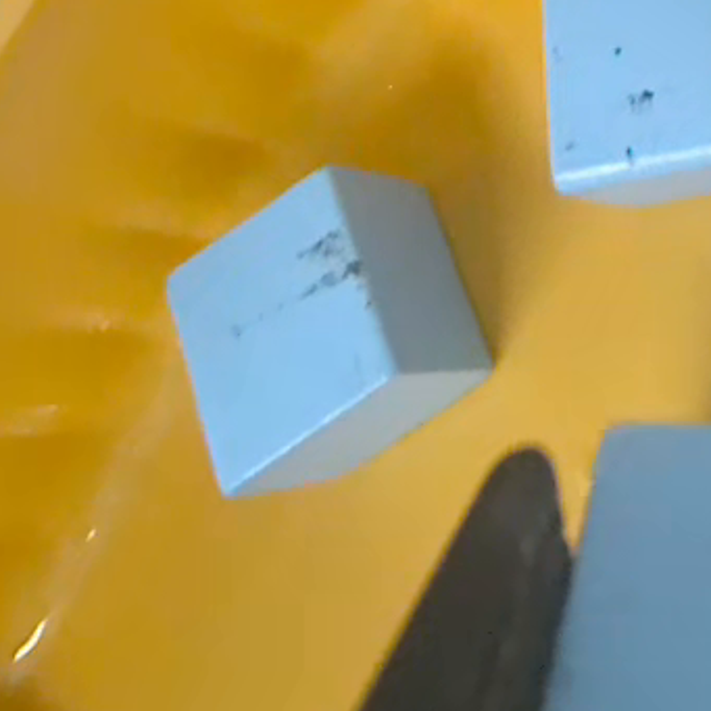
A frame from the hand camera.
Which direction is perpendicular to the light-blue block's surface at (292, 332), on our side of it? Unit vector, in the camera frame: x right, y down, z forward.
x=-0.51, y=-0.01, z=-0.86
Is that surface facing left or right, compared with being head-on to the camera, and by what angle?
Left by 33 degrees.
